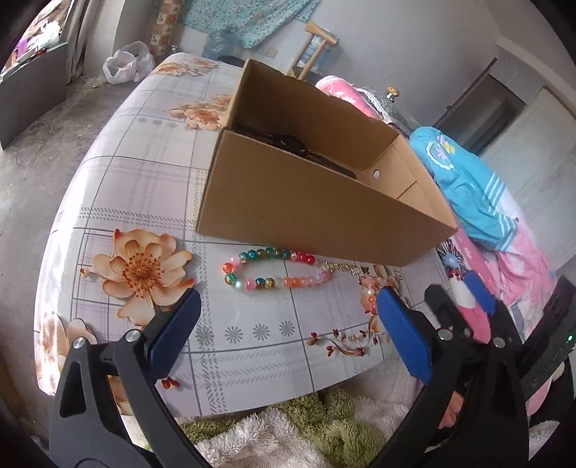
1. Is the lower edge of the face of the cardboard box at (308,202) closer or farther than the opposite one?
farther
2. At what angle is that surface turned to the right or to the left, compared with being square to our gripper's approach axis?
to the right by 4°
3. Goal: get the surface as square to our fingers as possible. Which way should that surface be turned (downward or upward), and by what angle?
turn it upward by 42°
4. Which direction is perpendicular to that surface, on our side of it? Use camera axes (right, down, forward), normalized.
(0.05, 0.85, -0.52)
